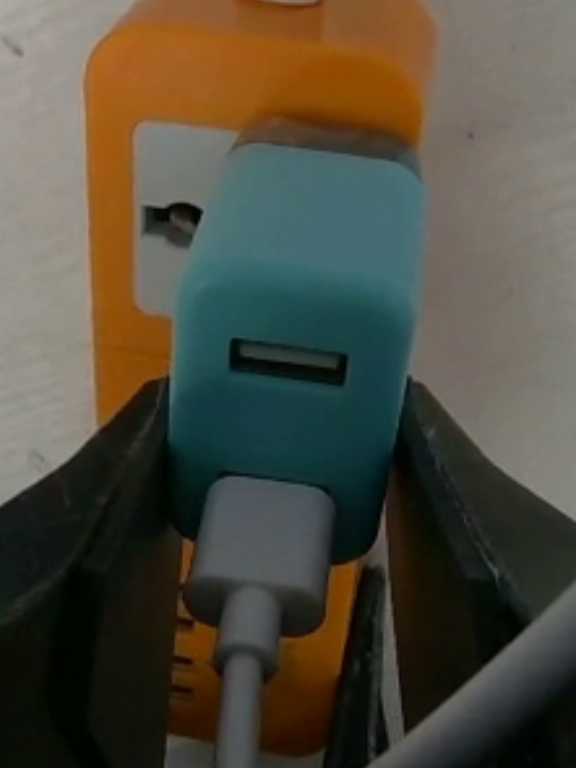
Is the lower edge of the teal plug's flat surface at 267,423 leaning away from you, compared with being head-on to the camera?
Yes
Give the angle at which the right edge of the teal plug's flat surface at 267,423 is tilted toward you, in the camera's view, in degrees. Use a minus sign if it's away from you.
6
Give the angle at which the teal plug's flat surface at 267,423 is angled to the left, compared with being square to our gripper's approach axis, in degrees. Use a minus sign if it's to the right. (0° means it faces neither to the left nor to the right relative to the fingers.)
4
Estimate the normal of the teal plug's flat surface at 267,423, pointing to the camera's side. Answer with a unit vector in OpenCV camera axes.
[-0.08, 0.51, -0.86]
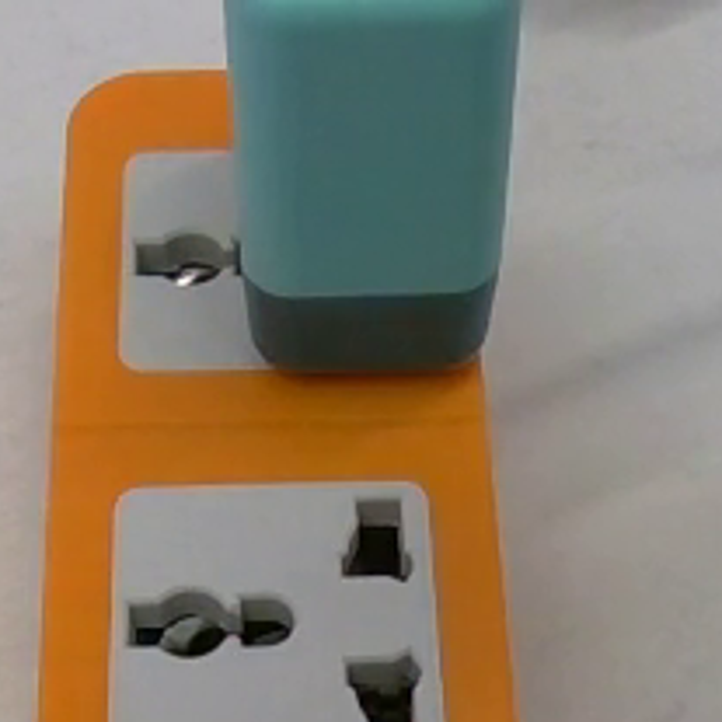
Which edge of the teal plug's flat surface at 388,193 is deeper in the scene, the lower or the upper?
Lower
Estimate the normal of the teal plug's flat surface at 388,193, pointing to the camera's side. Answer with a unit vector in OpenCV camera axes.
[0.04, 0.60, -0.80]
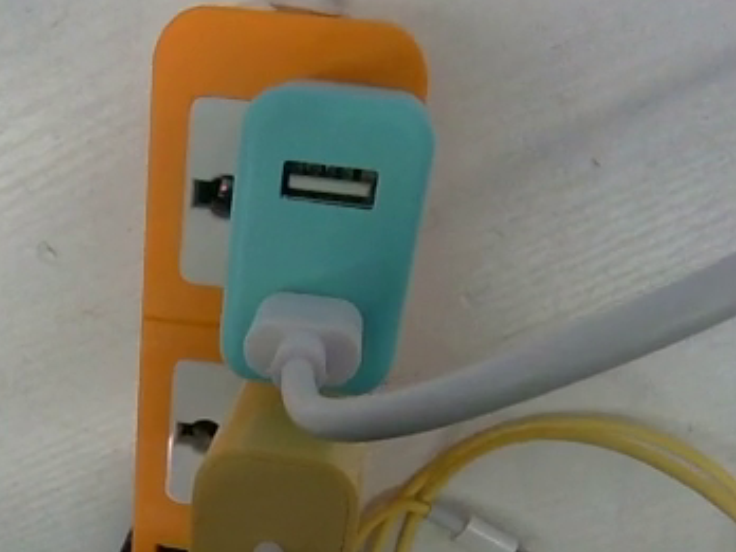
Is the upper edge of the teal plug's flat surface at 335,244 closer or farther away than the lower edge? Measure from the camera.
Closer
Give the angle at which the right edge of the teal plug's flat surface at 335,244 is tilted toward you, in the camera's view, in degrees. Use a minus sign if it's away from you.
3
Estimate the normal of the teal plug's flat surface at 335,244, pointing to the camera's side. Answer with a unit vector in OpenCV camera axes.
[-0.01, 0.20, -0.98]
